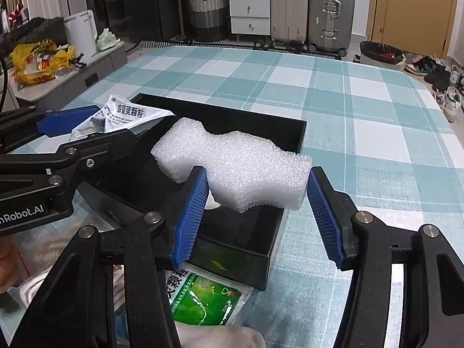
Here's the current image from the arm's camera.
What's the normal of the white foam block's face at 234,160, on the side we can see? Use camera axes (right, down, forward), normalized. (-0.17, -0.56, -0.81)
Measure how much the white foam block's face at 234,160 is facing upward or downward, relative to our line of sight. up by 38 degrees
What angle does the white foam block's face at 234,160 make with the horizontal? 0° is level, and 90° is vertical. 9 degrees
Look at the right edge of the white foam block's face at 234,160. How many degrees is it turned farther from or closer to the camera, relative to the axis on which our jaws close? closer by 6 degrees
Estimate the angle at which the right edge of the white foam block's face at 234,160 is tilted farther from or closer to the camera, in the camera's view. closer by 12 degrees
